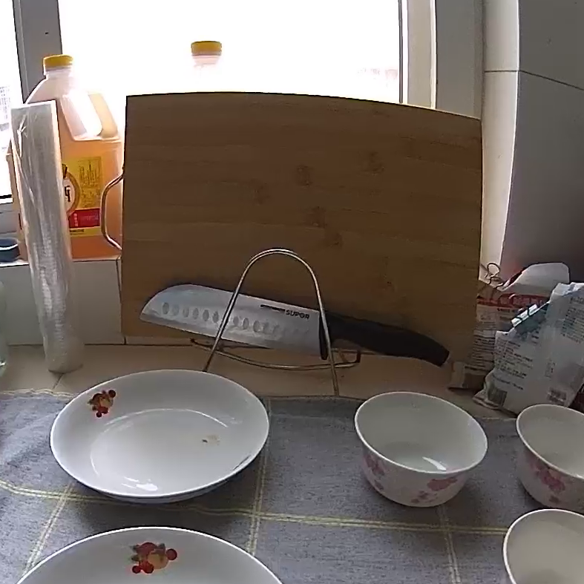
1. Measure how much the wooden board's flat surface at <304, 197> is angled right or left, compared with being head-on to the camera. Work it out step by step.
Normal (right, down, forward): [0.02, 0.03, -1.00]
Result: 3 degrees right.
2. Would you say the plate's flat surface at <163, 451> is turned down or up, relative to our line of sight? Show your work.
Normal (right, down, forward): [0.04, -0.92, -0.38]
Result: Up.
